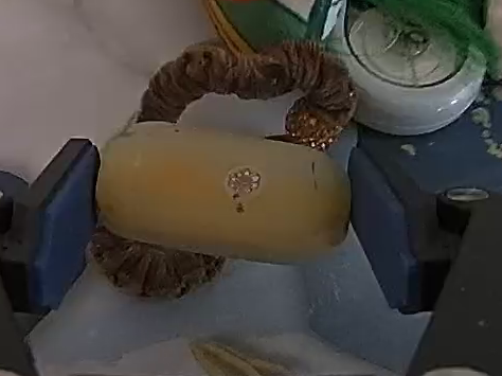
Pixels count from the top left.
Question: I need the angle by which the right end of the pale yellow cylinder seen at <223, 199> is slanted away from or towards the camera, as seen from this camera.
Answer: towards by 6 deg

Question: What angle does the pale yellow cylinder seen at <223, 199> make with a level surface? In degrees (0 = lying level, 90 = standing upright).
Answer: 5 deg

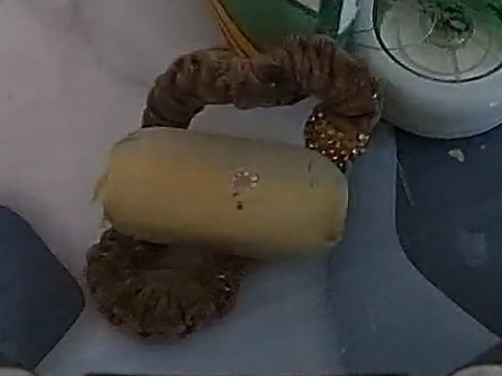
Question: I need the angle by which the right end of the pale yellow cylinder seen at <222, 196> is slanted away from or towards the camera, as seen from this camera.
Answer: 0 deg

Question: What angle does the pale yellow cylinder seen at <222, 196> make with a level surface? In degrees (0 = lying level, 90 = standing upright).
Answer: 7 deg

